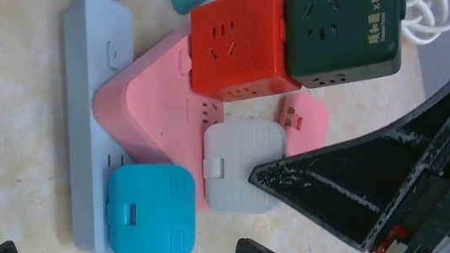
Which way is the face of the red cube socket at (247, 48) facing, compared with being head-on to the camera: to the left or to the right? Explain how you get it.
Normal (right, down, forward): x=-0.44, y=-0.06, z=-0.89
Result: left
